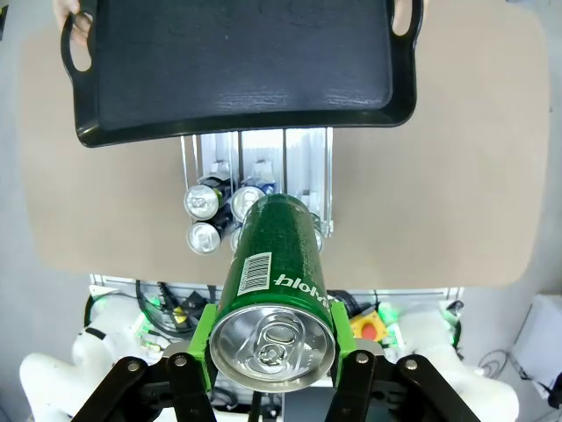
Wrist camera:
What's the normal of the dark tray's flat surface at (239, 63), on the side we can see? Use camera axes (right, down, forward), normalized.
[-0.10, 0.27, -0.96]
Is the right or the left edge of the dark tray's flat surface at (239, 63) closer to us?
the right edge
